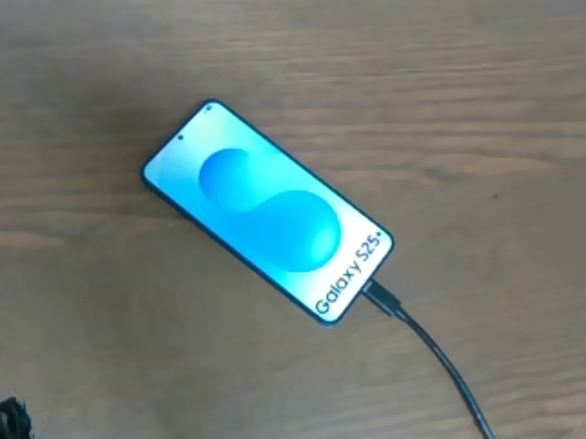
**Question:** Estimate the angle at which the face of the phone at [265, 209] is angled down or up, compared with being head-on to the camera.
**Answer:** 20 degrees up

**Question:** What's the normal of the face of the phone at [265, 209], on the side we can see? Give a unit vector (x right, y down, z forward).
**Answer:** [0.11, -0.32, -0.94]

